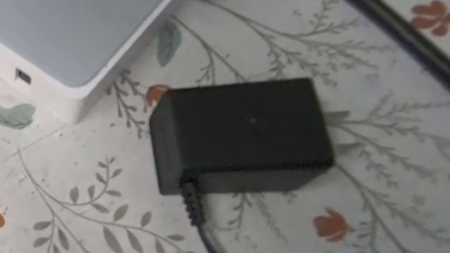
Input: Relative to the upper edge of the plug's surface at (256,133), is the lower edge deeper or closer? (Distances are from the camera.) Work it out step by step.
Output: Normal (right, down, forward): [0.36, -0.47, -0.81]
Result: closer
